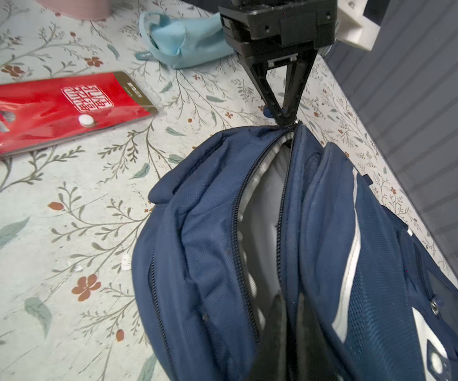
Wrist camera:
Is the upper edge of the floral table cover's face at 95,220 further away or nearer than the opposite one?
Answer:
further away
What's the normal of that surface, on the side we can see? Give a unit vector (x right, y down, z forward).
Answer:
x=0.26, y=-0.50, z=-0.82
